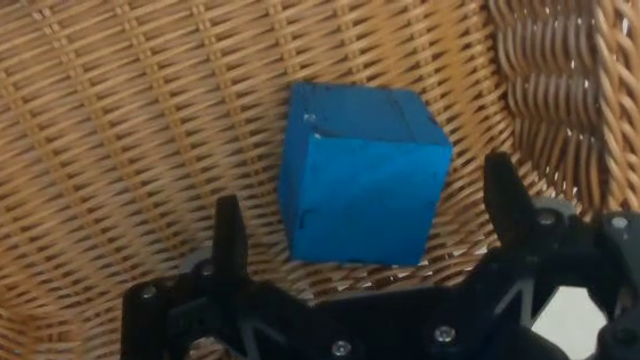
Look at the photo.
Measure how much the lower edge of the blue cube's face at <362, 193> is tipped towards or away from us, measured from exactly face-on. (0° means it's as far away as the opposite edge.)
away by 28°
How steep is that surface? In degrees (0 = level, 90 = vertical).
3°
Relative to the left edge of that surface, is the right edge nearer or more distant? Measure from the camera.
more distant
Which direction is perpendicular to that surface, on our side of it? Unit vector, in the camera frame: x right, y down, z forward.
[0.11, 0.45, -0.89]
